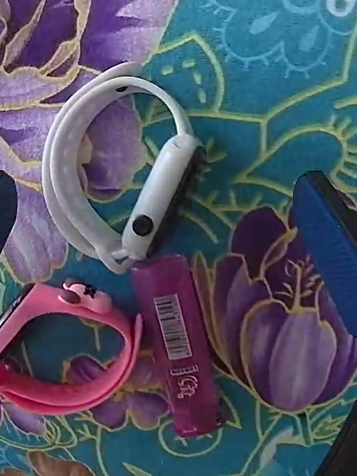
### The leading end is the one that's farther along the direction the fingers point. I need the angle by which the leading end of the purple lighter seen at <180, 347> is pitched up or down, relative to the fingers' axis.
Up by 63 degrees.

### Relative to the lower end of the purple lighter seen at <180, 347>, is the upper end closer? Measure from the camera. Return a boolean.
True

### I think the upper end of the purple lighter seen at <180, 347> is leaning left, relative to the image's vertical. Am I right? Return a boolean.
True

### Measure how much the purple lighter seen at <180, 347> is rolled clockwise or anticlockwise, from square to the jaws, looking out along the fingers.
Anticlockwise by 14 degrees.

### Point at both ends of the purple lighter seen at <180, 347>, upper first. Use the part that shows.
<158, 257> and <202, 434>

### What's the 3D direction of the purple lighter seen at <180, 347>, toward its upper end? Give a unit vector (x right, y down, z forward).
x=-0.21, y=-0.95, z=-0.21

